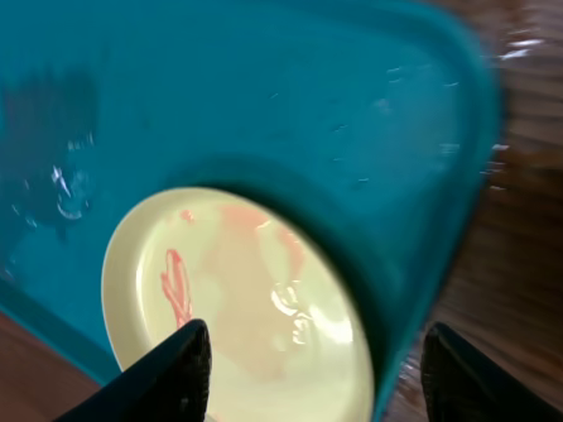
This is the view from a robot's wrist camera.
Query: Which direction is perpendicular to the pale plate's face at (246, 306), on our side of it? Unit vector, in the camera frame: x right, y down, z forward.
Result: (-0.50, 0.25, -0.83)
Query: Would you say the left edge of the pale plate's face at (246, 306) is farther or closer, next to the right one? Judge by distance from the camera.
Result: Farther.
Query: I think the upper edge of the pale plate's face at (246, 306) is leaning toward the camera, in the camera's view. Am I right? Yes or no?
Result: Yes.
